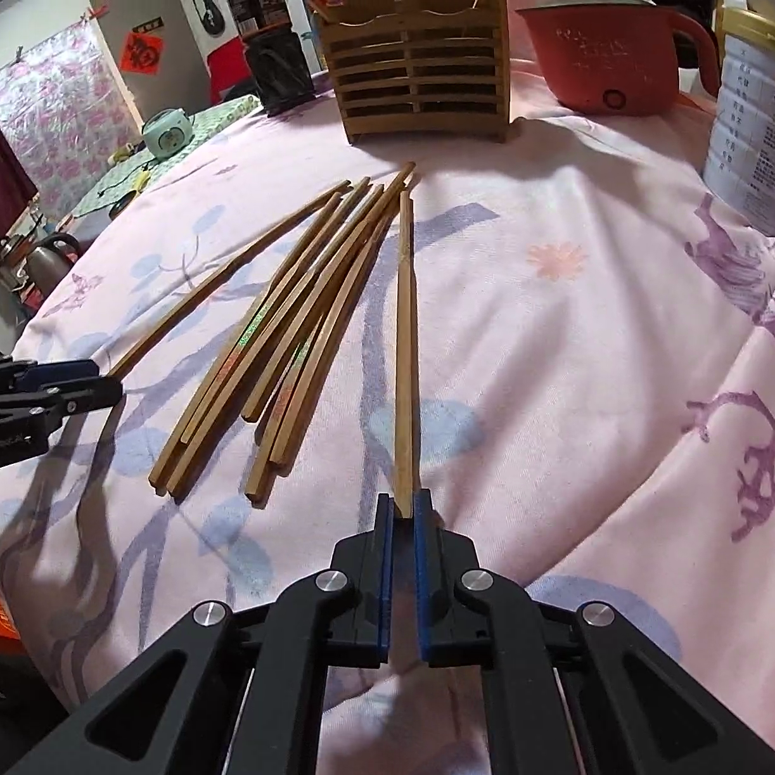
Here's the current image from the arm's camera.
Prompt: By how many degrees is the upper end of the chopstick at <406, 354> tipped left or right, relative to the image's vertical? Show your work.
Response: Ends: upper <406, 191>; lower <406, 518>
Result: 0 degrees

